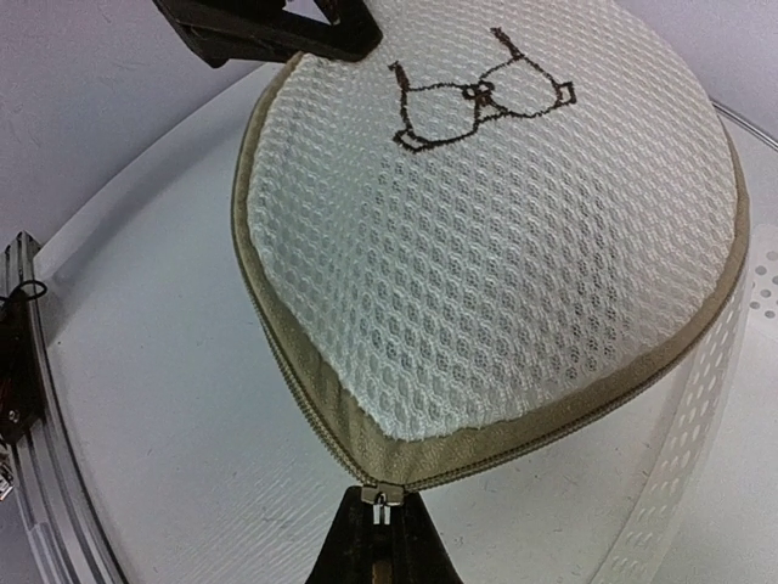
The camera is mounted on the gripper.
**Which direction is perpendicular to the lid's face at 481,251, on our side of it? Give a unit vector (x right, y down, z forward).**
(-0.17, -0.32, -0.93)

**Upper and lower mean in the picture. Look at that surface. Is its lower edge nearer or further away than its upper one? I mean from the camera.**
Nearer

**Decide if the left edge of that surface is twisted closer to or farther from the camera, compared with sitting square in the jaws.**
Farther from the camera

